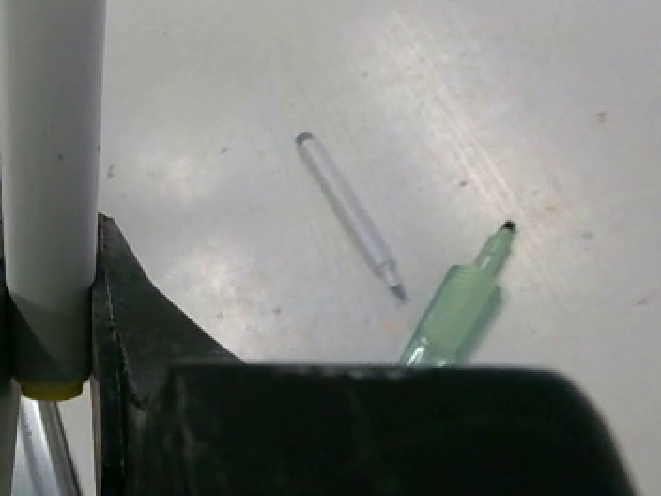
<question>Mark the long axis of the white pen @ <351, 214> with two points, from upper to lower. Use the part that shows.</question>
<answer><300, 134> and <404, 299></answer>
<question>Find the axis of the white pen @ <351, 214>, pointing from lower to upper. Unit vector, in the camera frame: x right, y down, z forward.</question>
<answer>x=-0.47, y=-0.84, z=0.25</answer>
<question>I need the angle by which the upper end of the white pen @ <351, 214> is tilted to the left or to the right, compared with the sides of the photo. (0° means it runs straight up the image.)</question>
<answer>32 degrees to the left.</answer>
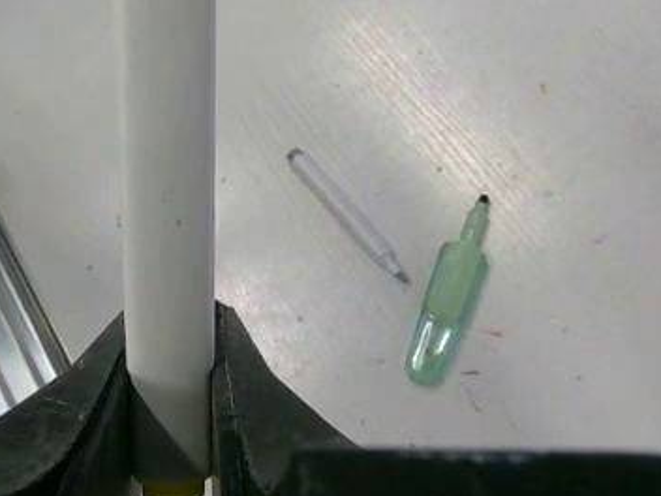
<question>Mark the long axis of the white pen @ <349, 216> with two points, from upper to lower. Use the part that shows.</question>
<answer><290, 151> and <409, 283></answer>
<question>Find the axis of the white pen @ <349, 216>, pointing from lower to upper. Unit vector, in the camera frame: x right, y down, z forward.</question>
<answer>x=-0.63, y=-0.73, z=0.26</answer>
